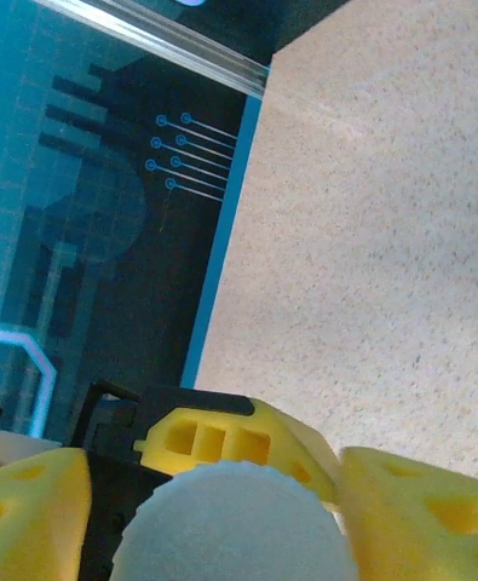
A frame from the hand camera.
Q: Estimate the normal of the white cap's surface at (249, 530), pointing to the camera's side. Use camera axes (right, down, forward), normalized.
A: (0.02, -0.58, -0.82)
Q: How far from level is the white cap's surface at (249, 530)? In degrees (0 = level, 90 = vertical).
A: 61 deg
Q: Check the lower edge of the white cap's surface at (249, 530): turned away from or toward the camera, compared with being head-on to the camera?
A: toward the camera
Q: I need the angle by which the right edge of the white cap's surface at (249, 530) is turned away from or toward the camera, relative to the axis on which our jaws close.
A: toward the camera by 1 deg
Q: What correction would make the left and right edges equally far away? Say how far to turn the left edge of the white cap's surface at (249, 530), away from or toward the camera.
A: turn it away from the camera by 3 deg
